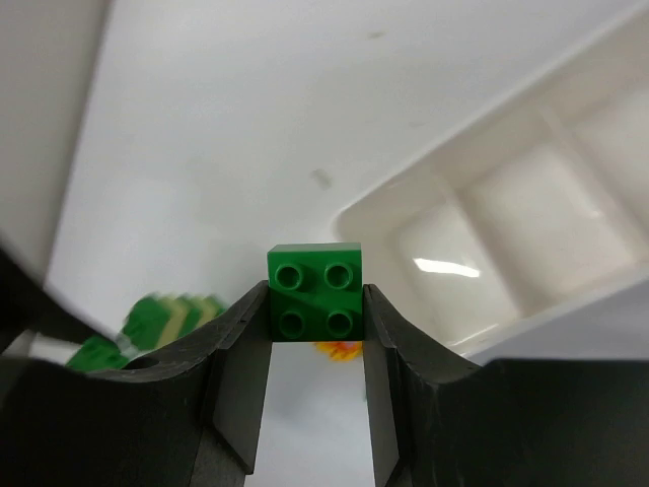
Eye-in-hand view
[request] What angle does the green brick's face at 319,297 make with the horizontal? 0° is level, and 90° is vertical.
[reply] 29°.
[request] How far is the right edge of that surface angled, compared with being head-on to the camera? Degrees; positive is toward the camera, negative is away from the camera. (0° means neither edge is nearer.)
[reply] 7
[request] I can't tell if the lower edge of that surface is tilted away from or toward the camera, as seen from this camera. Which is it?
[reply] Away.
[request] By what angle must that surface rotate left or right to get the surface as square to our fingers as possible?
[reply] Turn it right by 6°.
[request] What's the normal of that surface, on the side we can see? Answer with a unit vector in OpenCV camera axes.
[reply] (-0.10, 0.10, -0.99)
